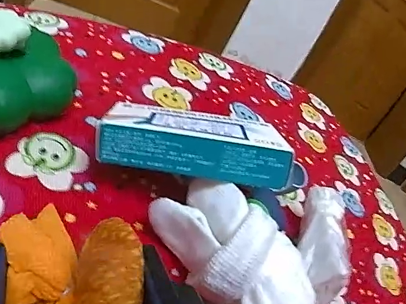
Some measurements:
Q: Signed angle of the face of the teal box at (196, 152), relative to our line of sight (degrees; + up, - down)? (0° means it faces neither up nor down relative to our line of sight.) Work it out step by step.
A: Normal (right, down, forward): x=0.05, y=0.25, z=-0.97
Result: -14
